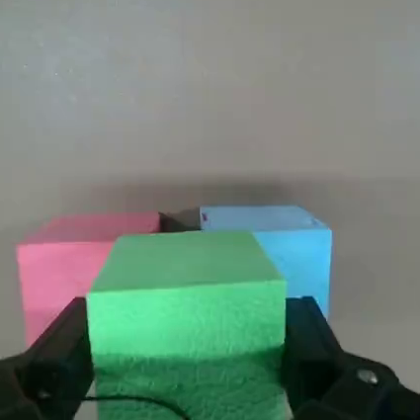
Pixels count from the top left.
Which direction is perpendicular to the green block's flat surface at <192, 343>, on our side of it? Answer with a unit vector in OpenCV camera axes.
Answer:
x=0.06, y=0.17, z=-0.98
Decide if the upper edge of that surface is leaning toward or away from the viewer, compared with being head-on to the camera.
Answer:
toward
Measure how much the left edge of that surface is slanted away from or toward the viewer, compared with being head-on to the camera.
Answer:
1 degree toward
